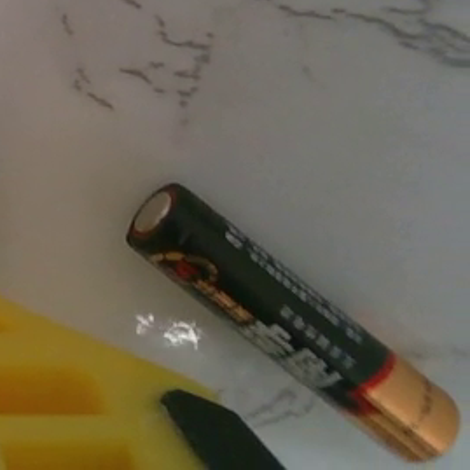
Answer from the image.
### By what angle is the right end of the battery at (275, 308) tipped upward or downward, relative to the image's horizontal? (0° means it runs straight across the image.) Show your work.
Ends: right (449, 447); left (144, 203)
Result: Down by 39 degrees

